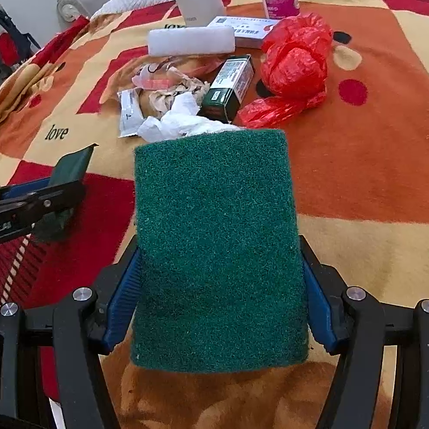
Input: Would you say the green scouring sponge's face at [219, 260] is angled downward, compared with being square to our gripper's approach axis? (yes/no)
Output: no
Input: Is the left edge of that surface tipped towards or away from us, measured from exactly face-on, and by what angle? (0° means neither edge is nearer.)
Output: 7° away
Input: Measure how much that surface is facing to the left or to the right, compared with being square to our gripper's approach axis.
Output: 10° left
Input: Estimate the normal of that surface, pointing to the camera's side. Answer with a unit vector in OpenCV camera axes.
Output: (-0.14, -0.14, -0.98)
